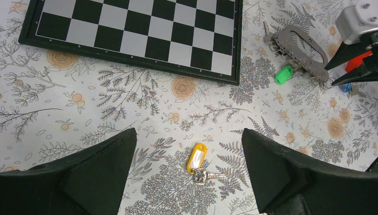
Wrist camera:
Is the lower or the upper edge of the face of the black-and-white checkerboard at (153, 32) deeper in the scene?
Upper
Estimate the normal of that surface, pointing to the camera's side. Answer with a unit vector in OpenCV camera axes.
[0.26, -0.18, -0.95]
